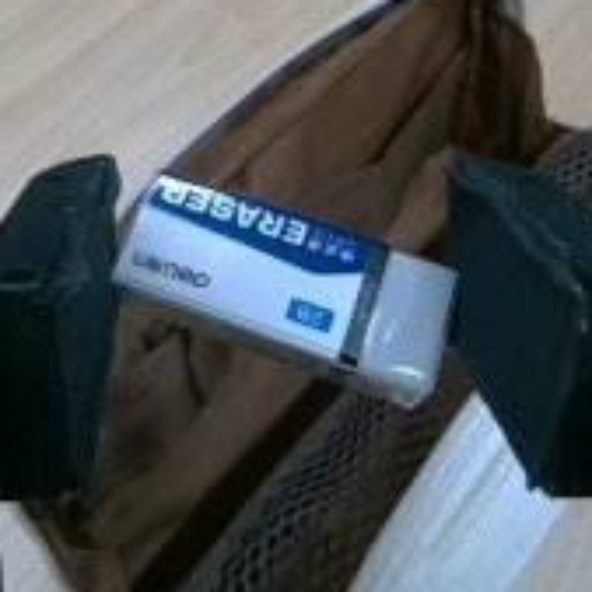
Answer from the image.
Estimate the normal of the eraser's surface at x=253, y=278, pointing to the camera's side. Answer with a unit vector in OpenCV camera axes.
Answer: [0.08, -0.27, -0.96]
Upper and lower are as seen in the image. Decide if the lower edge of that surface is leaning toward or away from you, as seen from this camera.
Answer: Toward
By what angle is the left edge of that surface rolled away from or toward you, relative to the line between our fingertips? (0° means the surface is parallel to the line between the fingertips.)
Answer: 0°
